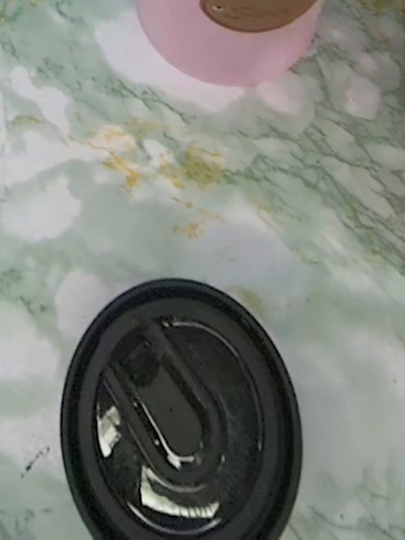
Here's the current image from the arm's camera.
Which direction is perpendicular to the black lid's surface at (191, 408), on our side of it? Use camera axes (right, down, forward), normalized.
[-0.01, -0.23, -0.97]
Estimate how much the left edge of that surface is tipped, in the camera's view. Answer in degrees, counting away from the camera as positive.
1
